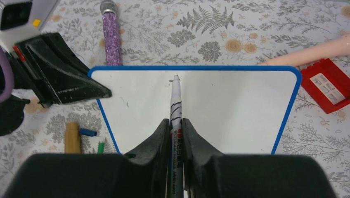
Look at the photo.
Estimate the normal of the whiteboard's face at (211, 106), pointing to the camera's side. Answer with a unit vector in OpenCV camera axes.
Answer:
[-0.16, 0.52, -0.84]
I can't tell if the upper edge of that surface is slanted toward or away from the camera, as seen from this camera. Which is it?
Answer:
toward the camera
